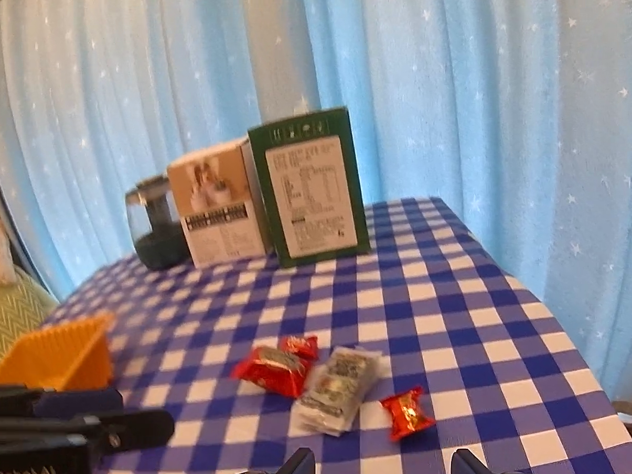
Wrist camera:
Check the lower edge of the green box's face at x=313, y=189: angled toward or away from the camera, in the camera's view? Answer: away
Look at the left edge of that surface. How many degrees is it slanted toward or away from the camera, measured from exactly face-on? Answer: 3° away
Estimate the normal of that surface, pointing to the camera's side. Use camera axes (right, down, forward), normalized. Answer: x=-0.04, y=0.32, z=-0.95
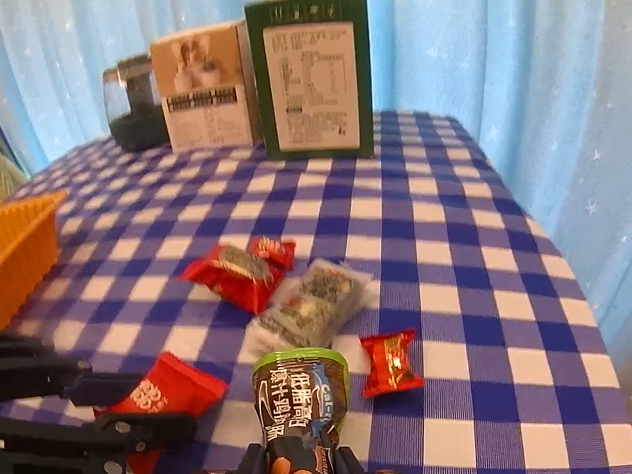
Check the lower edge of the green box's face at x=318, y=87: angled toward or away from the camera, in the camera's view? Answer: away
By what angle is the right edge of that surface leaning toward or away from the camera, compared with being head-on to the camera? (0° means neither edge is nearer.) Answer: 4° toward
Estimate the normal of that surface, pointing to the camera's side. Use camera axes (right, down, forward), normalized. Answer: x=-0.08, y=0.53, z=-0.84
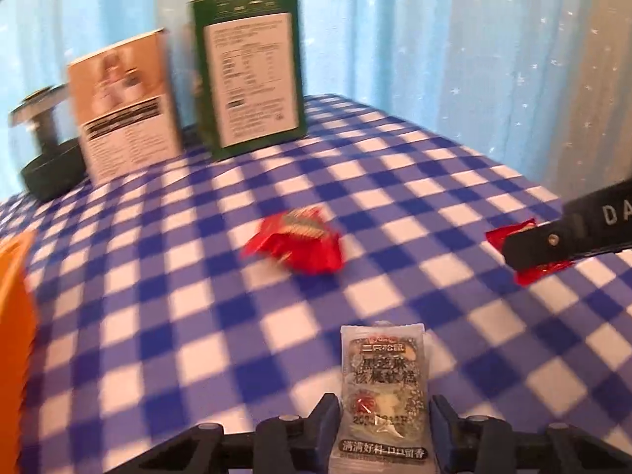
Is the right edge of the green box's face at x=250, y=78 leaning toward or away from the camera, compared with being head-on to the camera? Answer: away
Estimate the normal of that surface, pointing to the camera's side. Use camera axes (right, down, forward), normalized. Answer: x=0.41, y=0.47, z=-0.79
